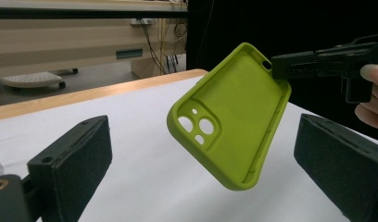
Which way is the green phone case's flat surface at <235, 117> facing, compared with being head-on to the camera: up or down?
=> Up
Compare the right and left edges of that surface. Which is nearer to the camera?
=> Left
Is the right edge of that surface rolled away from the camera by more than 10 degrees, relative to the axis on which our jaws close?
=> Yes
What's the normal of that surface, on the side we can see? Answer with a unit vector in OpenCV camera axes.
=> [0.46, -0.47, -0.75]
